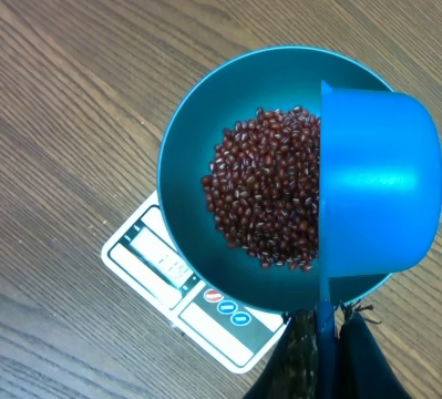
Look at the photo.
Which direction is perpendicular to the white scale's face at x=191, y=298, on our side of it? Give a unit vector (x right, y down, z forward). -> x=-0.22, y=0.03, z=-0.98
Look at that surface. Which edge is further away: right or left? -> The left edge.
